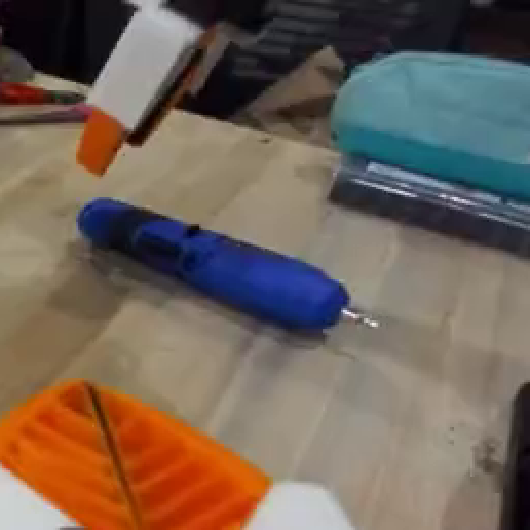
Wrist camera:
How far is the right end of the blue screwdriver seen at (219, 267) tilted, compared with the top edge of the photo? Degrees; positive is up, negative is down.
-21
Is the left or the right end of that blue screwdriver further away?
Left
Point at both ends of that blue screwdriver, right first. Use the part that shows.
(375, 328) and (80, 213)
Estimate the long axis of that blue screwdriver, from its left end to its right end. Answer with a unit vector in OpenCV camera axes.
x=0.89, y=0.39, z=-0.22
